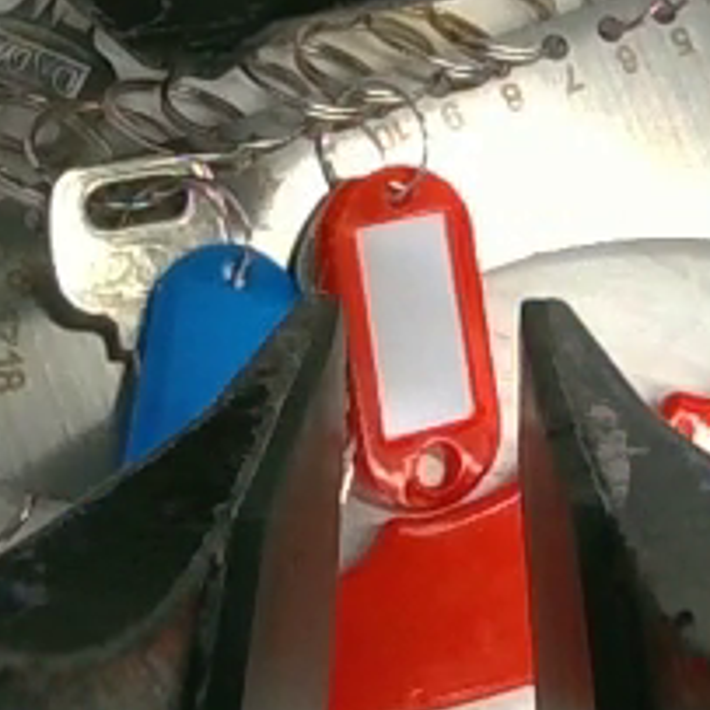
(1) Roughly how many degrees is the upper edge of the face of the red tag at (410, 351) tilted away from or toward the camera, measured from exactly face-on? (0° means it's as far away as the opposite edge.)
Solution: 0 deg
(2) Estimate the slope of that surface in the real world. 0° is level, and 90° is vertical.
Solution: 11 deg
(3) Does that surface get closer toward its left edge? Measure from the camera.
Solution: yes
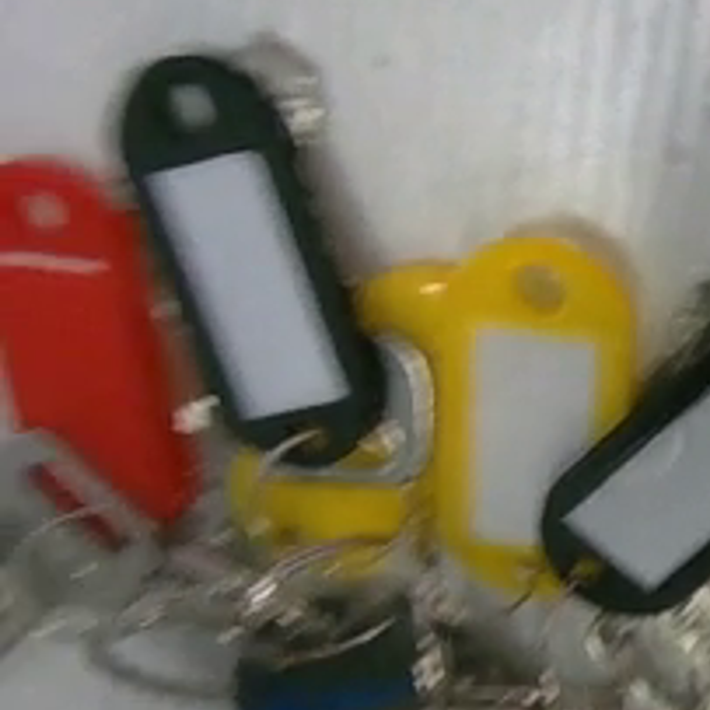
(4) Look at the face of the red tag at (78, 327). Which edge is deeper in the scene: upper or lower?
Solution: the lower edge
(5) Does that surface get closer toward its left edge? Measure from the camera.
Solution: no
